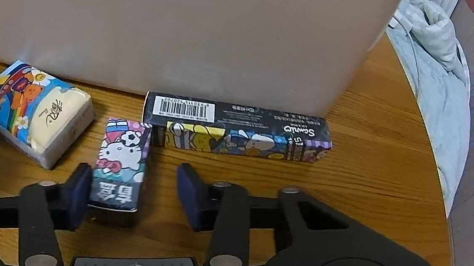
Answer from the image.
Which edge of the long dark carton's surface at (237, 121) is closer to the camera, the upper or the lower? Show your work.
Normal (right, down, forward): x=0.26, y=-0.52, z=-0.81
Result: lower
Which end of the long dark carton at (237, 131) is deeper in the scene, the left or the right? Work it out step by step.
Ends: left (141, 115); right (332, 146)
Axis, right to left (right, down, forward): x=-0.96, y=-0.16, z=-0.21
Result: right
